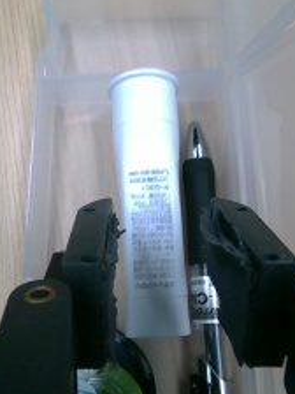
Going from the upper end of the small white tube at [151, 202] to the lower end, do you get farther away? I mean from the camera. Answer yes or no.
no
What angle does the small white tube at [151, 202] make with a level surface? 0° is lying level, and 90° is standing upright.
6°
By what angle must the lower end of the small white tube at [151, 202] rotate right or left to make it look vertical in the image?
turn it 4° left
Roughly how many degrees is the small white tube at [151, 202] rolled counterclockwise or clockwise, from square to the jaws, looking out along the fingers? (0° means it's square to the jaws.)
4° counterclockwise
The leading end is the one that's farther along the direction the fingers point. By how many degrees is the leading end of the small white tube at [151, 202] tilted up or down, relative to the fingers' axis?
63° up
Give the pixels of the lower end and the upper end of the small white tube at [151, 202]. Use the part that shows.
[161, 336] and [141, 70]
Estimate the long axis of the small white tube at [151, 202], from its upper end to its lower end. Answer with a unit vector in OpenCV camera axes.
x=0.07, y=0.98, z=-0.16
